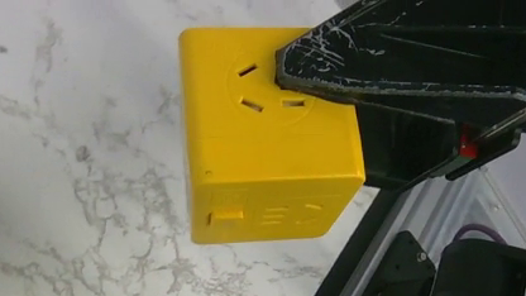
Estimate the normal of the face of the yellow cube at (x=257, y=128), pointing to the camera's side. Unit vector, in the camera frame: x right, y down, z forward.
x=0.14, y=-0.45, z=-0.88
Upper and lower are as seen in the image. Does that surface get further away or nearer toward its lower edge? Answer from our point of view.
nearer
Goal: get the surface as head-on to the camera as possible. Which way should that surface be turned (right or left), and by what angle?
turn it 9° left
